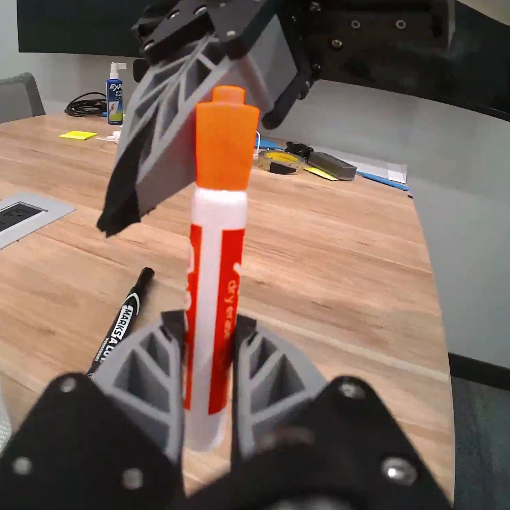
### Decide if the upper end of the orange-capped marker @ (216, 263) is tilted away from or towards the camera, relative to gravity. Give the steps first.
Ends: upper (232, 85); lower (200, 450)
Axis, lower to upper (right, down, forward): [0.12, -0.95, -0.29]
Up: [0.17, -0.83, -0.52]
Result: Away from the camera

